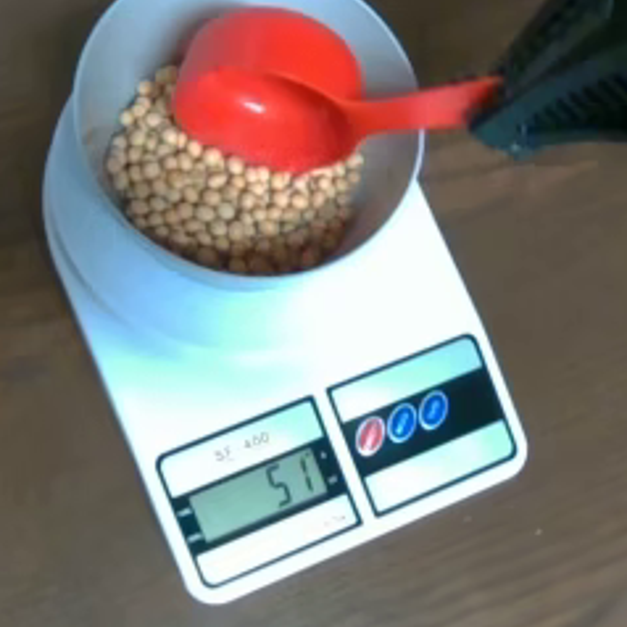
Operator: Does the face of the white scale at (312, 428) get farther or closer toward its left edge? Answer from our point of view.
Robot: closer
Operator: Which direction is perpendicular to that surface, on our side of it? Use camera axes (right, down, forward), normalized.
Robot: x=0.24, y=-0.20, z=-0.95
